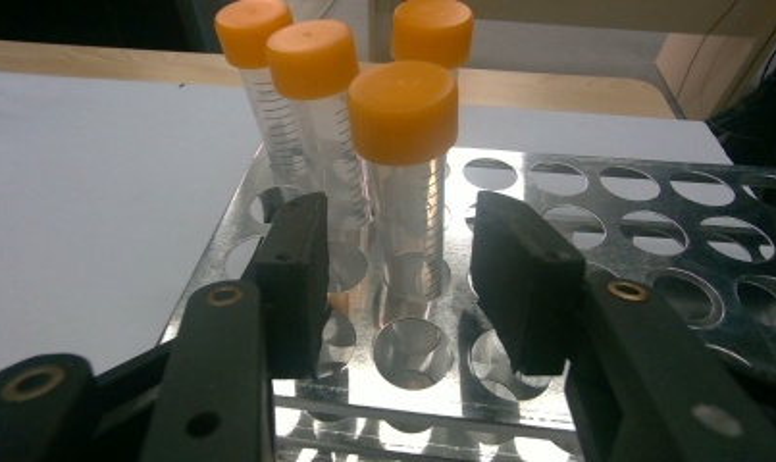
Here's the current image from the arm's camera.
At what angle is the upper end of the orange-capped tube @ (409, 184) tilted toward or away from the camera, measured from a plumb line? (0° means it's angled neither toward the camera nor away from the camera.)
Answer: Toward by 2 deg.
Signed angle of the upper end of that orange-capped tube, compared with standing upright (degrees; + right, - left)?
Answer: -5
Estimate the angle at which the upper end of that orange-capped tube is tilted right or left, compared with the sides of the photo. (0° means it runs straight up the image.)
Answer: Left by 3 deg.
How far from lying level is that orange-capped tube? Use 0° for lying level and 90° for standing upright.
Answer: 85 deg.
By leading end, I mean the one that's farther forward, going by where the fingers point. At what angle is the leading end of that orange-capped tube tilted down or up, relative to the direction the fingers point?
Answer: Down by 59 deg.
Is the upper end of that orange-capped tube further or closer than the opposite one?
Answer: Closer.
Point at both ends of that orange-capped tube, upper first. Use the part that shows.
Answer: (402, 61) and (415, 301)
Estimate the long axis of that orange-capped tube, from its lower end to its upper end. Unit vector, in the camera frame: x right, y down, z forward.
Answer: (-0.08, -0.66, -0.75)
